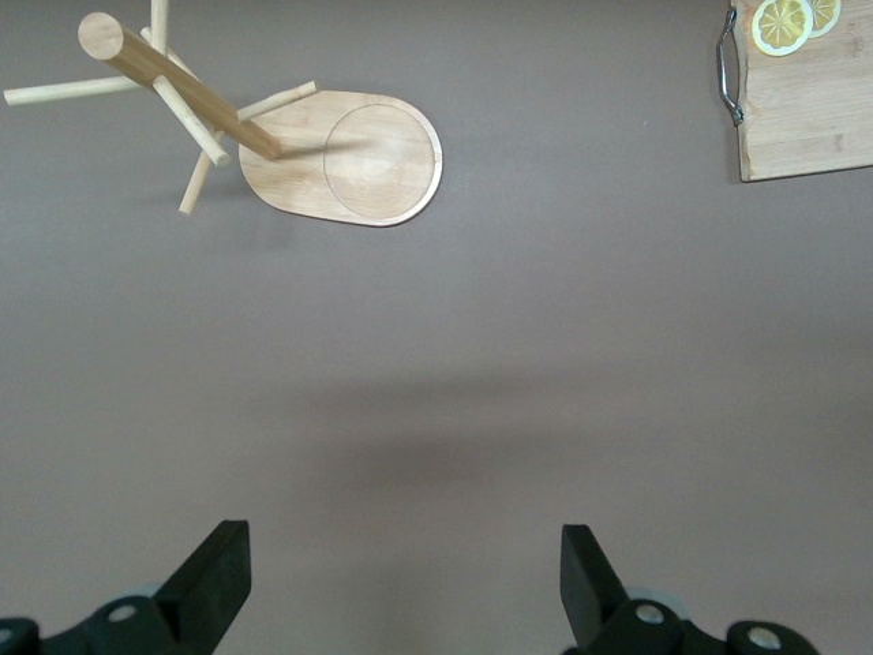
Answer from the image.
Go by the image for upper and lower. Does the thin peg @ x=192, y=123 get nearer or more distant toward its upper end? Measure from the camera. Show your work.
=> Ends: upper x=156, y=78; lower x=225, y=165
Axis, lower to upper (right, down, forward): (-0.63, -0.74, 0.23)
Result: more distant
